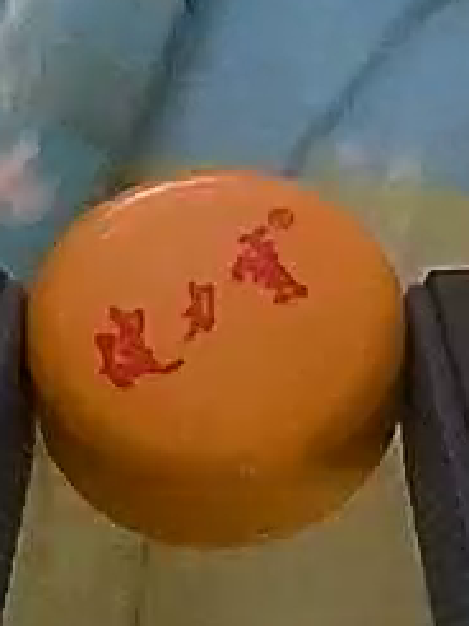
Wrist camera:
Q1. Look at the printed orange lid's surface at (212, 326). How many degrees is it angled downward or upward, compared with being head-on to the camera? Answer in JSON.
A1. {"direction": "up", "degrees": 29}

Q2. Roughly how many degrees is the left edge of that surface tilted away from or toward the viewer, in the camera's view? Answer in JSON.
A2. {"direction": "away", "degrees": 4}

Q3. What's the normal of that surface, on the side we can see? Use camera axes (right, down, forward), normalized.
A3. x=-0.05, y=-0.49, z=-0.87

